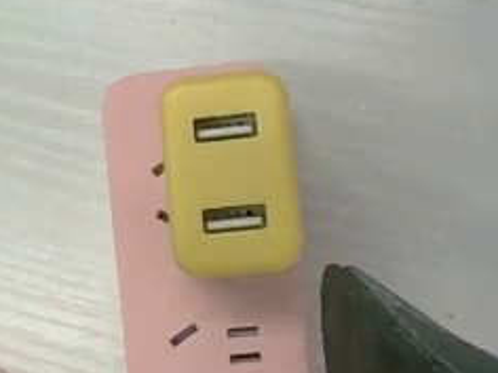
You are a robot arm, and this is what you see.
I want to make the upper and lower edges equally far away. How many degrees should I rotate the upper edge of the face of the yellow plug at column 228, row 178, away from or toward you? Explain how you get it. Normal (right, down, forward): [0.02, -0.05, -1.00]
Result: turn it 4° toward me
